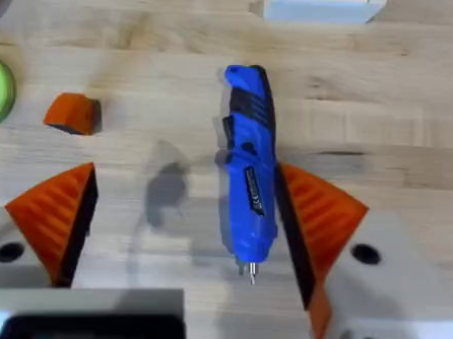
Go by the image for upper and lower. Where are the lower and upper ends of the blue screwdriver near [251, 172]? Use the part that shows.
[251, 283] and [251, 64]
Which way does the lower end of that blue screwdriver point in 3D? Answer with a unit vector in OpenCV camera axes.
[-0.01, 1.00, -0.06]
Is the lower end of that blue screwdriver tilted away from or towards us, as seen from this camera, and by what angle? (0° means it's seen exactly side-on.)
3 degrees towards.
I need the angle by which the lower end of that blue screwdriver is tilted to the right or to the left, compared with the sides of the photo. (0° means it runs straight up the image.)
0 degrees.
